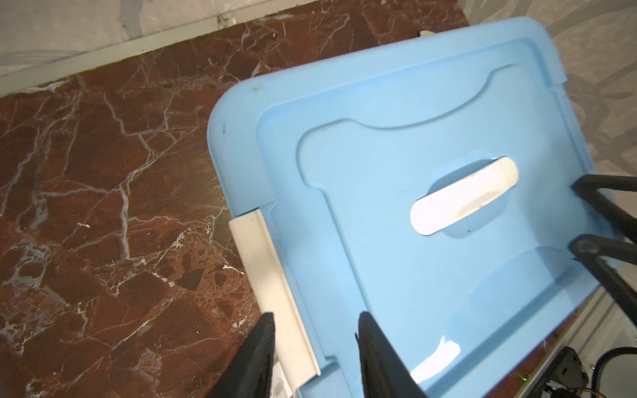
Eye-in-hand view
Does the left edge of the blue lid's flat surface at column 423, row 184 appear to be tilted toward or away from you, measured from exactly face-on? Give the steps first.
Normal (right, down, forward): x=0.27, y=-0.11, z=-0.96
Result: toward
